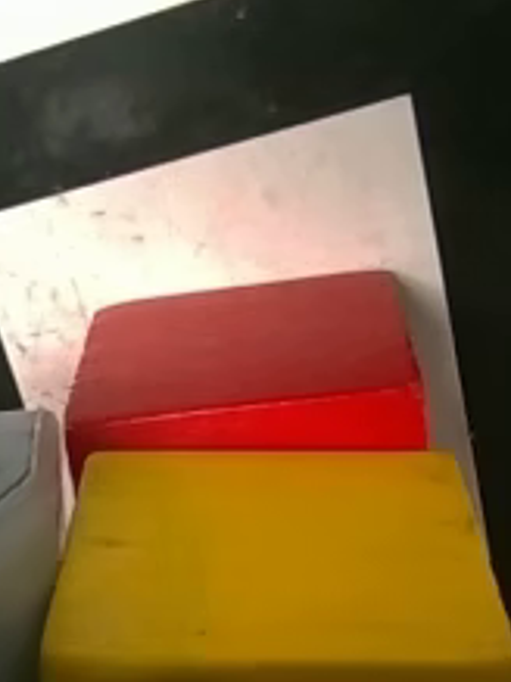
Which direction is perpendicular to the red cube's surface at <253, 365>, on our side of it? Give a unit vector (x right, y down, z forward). x=-0.10, y=-0.92, z=-0.37
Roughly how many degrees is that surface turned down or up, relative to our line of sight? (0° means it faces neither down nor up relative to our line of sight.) up by 67°
